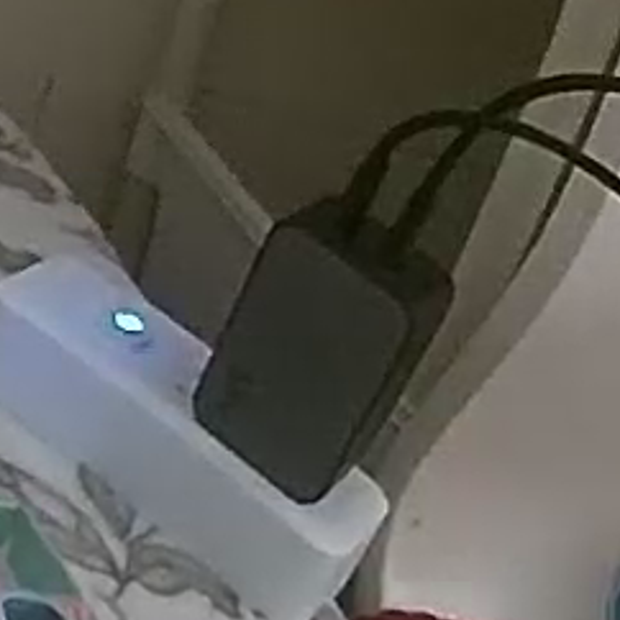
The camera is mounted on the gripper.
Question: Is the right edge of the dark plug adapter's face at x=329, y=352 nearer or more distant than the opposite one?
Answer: nearer

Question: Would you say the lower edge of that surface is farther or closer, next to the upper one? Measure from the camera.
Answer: farther

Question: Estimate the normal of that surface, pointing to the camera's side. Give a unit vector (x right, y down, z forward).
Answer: [-0.37, 0.30, -0.88]

